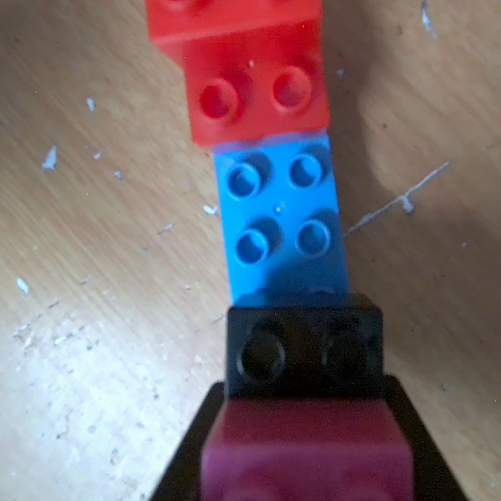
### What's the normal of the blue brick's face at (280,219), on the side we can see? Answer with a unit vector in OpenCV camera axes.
(-0.16, 0.15, -0.98)

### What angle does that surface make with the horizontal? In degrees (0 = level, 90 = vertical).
1 deg

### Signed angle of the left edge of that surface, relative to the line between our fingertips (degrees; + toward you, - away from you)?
-4

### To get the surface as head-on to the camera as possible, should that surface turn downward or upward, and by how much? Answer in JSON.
{"turn": "up", "degrees": 5}

